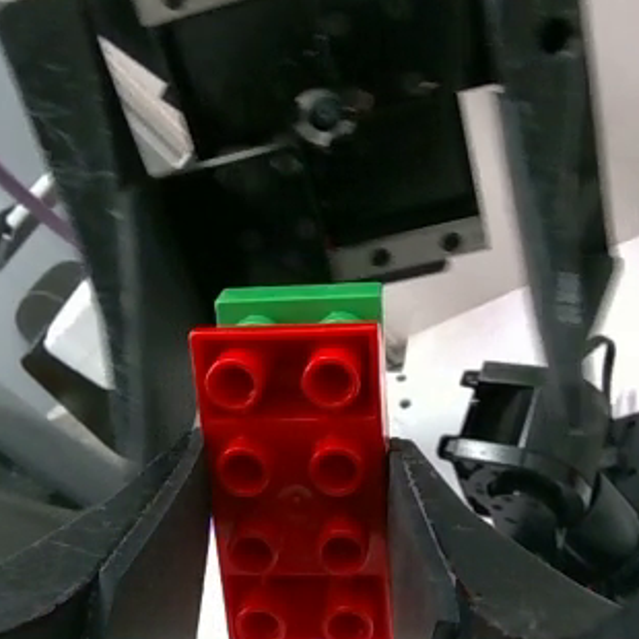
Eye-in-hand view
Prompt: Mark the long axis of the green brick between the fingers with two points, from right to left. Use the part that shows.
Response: (382, 299) and (215, 310)

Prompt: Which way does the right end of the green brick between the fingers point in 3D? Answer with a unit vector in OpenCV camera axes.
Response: (0.99, -0.06, -0.09)

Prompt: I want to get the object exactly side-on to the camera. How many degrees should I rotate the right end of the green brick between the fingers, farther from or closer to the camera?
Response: Turn it 7° farther from the camera.

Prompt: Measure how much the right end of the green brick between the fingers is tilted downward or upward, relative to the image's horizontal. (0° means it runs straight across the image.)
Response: 4° upward.

